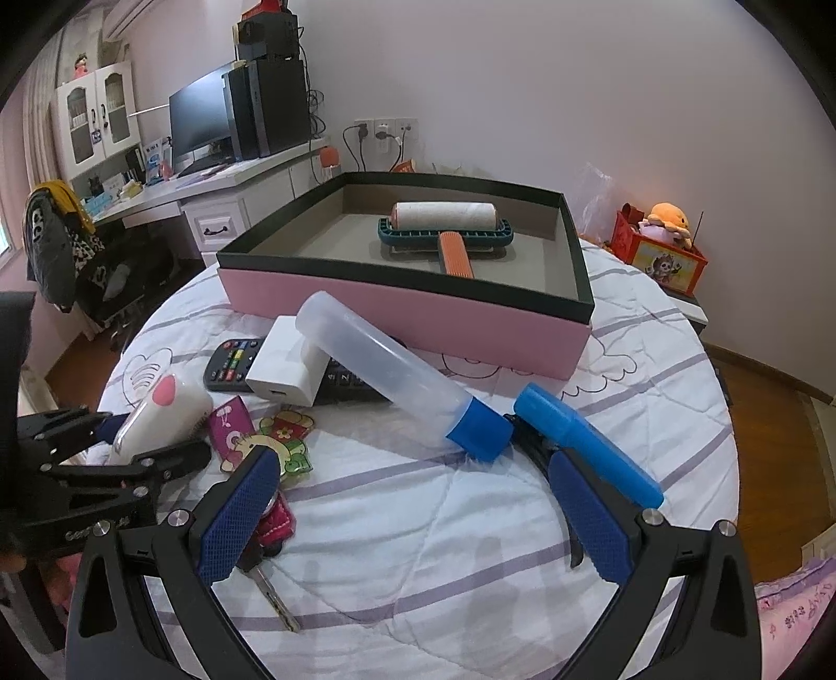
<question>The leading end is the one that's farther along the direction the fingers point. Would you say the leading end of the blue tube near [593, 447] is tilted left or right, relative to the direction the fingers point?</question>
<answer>left</answer>
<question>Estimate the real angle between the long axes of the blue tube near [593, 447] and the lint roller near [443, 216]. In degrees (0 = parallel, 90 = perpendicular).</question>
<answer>42 degrees</answer>
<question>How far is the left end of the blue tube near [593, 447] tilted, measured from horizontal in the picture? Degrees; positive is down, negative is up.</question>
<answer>-38</answer>
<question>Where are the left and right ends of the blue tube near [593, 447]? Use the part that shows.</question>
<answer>[520, 393] and [662, 503]</answer>
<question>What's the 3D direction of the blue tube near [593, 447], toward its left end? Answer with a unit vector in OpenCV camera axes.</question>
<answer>(-0.75, -0.55, 0.36)</answer>
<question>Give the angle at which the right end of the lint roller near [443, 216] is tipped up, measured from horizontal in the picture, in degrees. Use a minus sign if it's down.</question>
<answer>-1</answer>
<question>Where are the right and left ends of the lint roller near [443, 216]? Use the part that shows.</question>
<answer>[498, 218] and [388, 216]</answer>
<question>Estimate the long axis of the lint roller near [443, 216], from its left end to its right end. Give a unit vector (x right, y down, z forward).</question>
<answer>(1.00, -0.01, 0.01)</answer>
